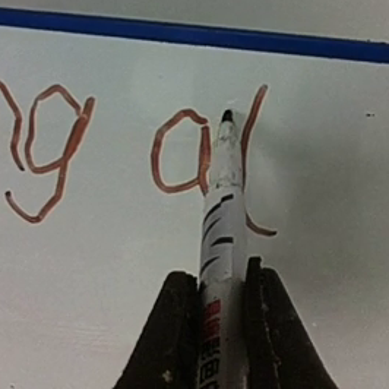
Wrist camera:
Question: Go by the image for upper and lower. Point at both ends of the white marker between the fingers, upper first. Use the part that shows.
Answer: 226,110 and 218,388

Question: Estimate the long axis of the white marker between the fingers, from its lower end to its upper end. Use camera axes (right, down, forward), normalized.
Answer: (0.07, -0.65, 0.76)

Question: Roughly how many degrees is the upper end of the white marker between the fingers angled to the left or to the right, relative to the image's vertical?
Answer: 2° right.

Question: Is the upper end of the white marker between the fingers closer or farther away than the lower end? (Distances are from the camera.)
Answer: Farther away.

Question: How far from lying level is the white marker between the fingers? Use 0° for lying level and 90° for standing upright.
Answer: 19°.

